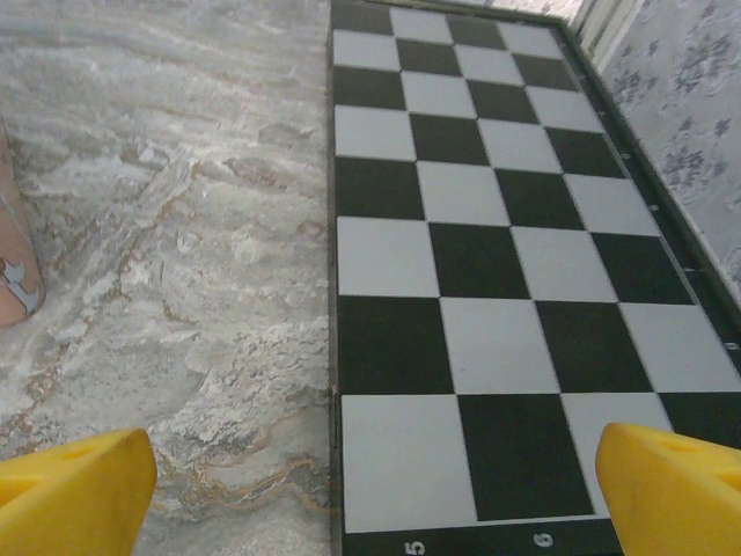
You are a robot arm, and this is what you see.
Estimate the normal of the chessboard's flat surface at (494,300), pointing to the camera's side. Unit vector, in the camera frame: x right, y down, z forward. (0.15, -0.57, -0.81)
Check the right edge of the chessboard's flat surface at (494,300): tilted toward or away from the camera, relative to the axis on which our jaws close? Away from the camera
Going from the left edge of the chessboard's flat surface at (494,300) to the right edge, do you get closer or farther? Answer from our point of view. Farther
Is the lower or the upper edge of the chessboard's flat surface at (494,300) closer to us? The lower edge
